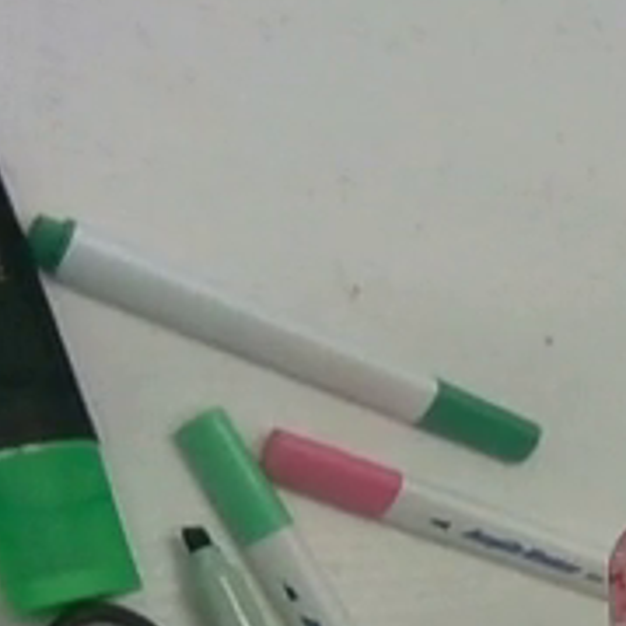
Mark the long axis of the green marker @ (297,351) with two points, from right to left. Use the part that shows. (535,447) and (24,241)
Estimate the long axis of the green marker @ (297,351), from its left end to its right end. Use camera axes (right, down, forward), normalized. (0.90, 0.36, 0.24)
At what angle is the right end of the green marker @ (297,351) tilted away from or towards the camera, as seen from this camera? 14 degrees away from the camera
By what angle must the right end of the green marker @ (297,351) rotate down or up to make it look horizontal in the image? Turn it 22 degrees up
